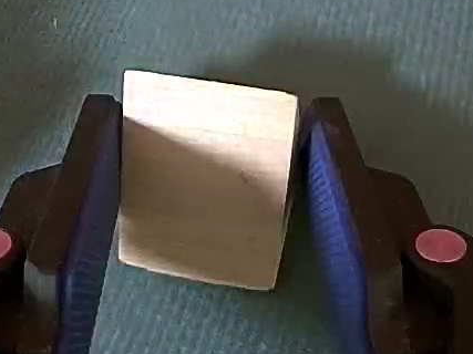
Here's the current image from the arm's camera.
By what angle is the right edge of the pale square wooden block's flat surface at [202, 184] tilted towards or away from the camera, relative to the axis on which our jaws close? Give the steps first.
Normal (right, down, forward): (-0.21, 0.42, -0.89)
Line between the fingertips: (1.00, -0.01, 0.04)
Result: 14° towards the camera.
